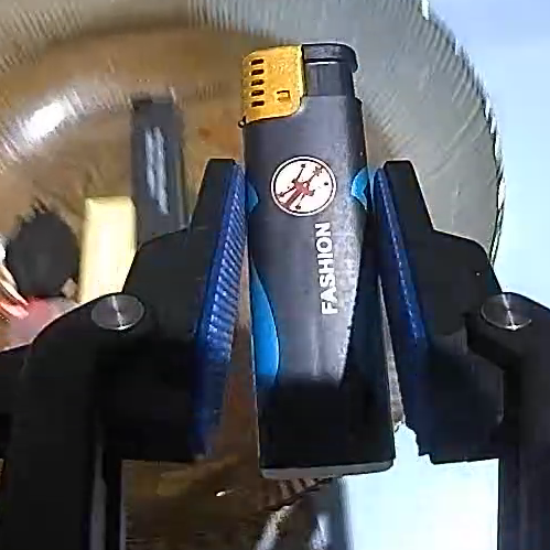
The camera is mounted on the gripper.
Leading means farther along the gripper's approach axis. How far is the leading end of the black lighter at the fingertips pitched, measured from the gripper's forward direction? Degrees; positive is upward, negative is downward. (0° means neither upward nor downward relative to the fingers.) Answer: 39
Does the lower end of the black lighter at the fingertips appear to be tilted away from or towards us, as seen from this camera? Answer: Towards us
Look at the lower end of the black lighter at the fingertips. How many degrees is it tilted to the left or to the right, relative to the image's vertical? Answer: To the right by 3 degrees
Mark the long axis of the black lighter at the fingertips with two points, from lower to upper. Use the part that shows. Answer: (325, 477) and (299, 45)
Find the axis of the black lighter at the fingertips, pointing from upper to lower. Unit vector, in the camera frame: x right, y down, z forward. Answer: [0.03, 0.97, -0.24]
